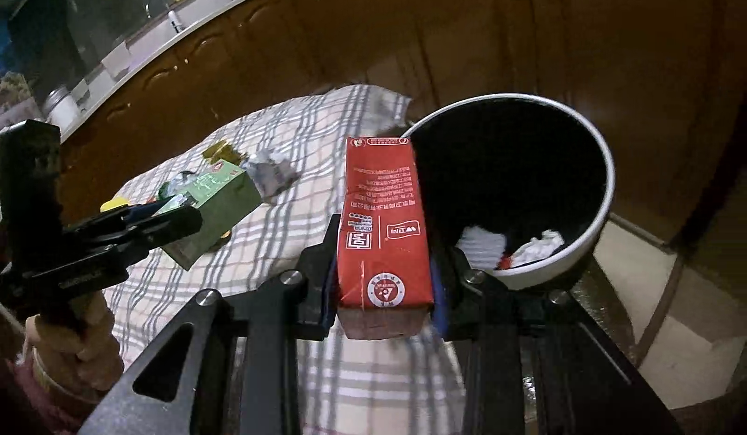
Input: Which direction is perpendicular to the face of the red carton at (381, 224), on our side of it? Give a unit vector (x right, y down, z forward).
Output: x=0.00, y=-0.58, z=-0.82
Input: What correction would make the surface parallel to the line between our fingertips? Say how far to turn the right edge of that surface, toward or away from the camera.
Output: Turn it 1° toward the camera.
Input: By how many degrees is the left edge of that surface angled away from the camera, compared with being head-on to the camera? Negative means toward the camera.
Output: -1
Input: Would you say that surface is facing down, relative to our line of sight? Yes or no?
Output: No.
